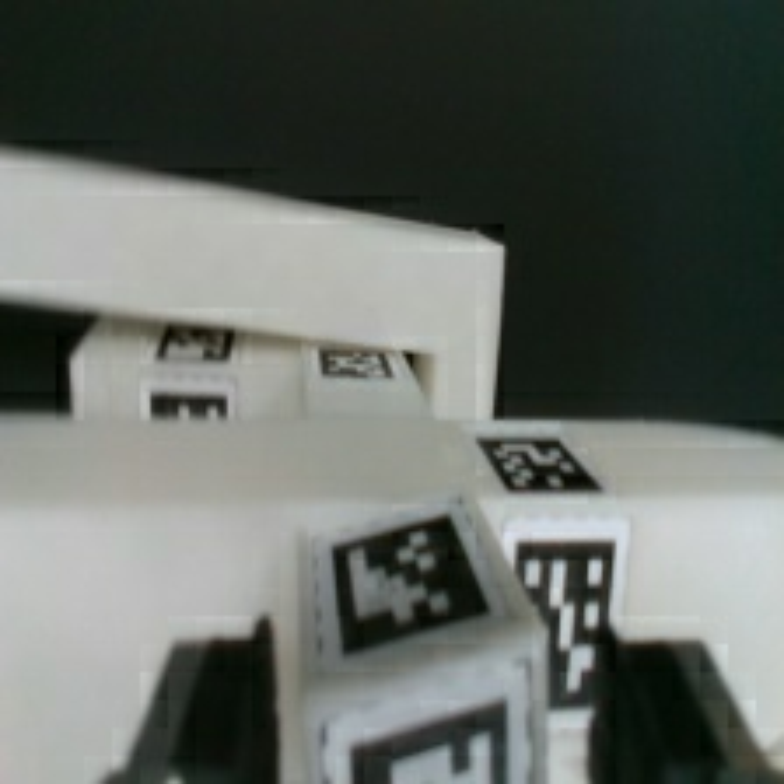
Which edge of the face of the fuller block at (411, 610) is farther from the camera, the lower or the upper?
upper

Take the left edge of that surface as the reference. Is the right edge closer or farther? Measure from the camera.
closer

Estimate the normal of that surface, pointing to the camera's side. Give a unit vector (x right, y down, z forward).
x=-0.11, y=-0.96, z=-0.27

